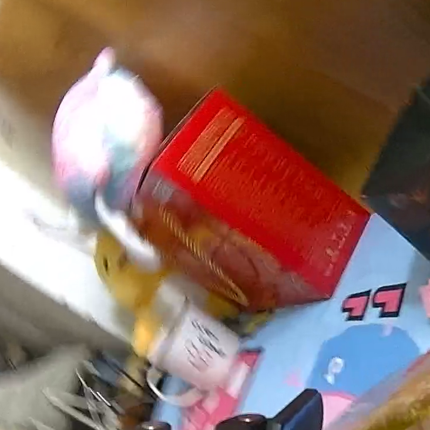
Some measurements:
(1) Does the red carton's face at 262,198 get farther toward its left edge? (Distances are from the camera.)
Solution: No
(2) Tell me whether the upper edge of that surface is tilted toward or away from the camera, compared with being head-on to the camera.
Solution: Away
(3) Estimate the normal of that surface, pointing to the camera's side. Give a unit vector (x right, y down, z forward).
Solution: [0.32, -0.24, -0.92]
